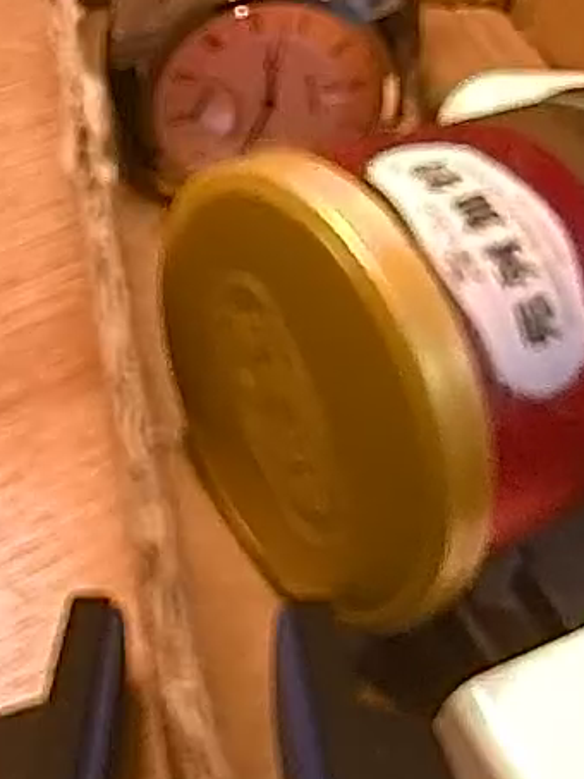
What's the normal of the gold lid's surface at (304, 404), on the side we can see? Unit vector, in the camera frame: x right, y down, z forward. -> (-0.79, 0.34, -0.51)
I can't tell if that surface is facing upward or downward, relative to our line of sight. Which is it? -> down
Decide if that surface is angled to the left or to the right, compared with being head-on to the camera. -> left
